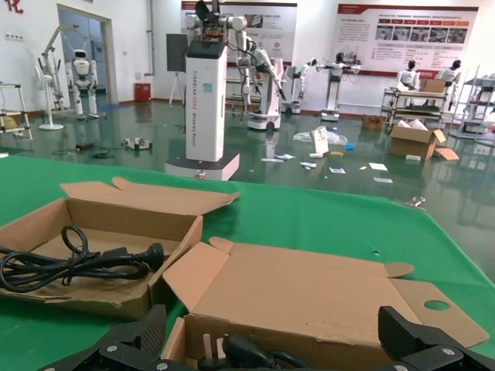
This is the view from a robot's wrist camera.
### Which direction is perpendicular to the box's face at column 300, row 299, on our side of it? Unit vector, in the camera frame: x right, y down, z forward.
x=0.08, y=-0.99, z=-0.15

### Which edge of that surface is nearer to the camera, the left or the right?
Left

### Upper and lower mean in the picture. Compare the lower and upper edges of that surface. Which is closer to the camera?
Lower

